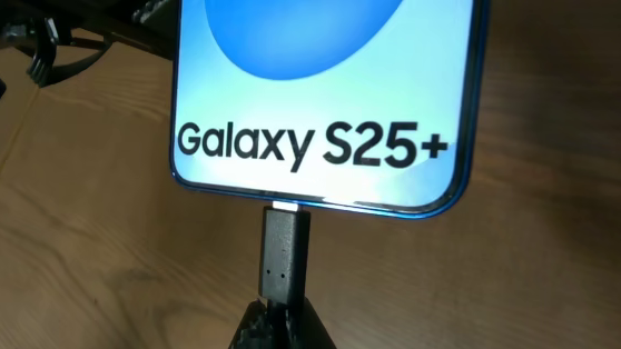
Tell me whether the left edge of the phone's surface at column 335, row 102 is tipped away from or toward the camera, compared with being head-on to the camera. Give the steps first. Normal (right, down, forward): [-0.34, -0.03, -0.94]
Result: Away from the camera
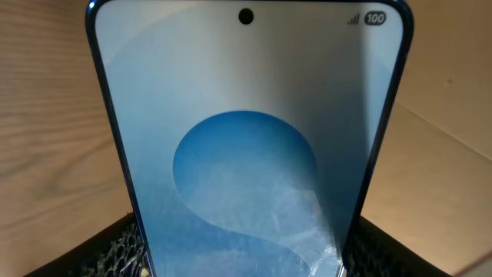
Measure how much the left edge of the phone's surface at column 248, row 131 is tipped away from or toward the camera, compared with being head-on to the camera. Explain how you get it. Normal (right, down, forward): [-0.05, 0.40, -0.91]
Result: Away from the camera by 2°
